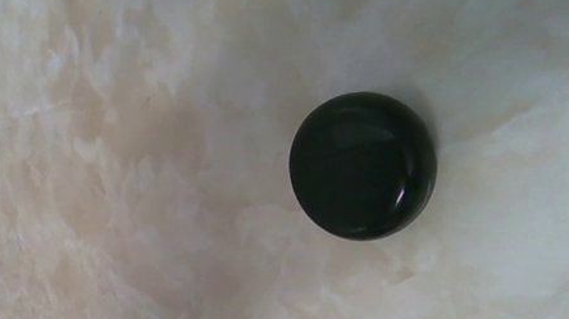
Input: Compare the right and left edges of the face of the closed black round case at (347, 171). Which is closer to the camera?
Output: the right edge
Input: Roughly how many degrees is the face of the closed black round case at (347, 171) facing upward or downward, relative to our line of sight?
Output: downward by 11°
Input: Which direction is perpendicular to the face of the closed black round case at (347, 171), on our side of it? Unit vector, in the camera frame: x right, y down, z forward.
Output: x=-0.59, y=0.16, z=-0.79
